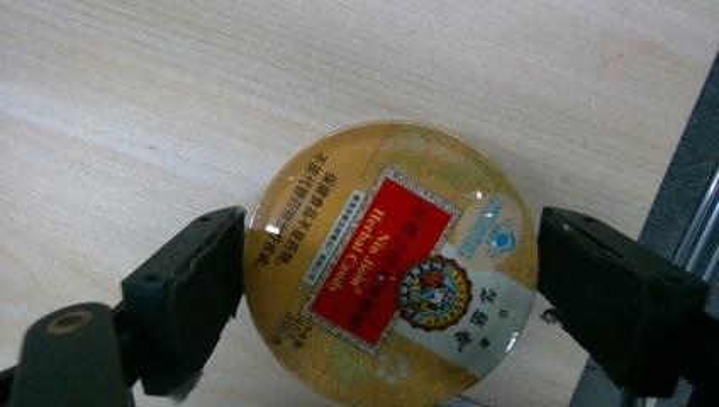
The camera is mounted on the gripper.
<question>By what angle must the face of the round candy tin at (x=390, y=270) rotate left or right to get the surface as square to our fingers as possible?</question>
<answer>turn it left by 1 degree</answer>
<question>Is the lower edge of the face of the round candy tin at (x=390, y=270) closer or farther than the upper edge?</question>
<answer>farther</answer>
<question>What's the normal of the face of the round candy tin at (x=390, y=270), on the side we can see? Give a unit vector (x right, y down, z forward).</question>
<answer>x=0.02, y=0.09, z=-1.00</answer>
